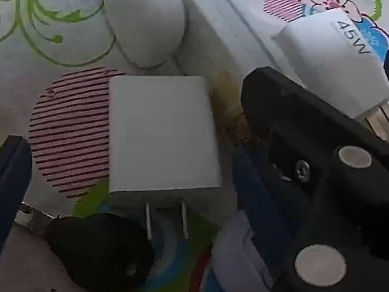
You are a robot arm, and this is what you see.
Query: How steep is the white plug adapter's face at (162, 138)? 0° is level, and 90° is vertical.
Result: 1°
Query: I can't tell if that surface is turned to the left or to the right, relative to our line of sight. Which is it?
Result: Right
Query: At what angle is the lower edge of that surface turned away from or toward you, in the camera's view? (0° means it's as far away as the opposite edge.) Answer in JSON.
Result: {"direction": "toward", "degrees": 23}
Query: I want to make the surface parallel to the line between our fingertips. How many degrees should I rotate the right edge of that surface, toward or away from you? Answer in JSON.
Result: {"turn": "toward", "degrees": 2}
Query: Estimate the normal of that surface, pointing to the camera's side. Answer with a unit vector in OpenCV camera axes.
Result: x=0.21, y=-0.37, z=-0.90
